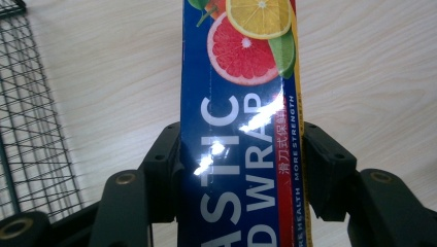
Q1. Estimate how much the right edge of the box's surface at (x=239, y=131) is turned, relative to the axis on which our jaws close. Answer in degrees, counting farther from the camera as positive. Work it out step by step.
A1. Normal (right, down, forward): [-0.04, -0.17, -0.98]
Line between the fingertips: [1.00, 0.00, 0.00]
Result: -2

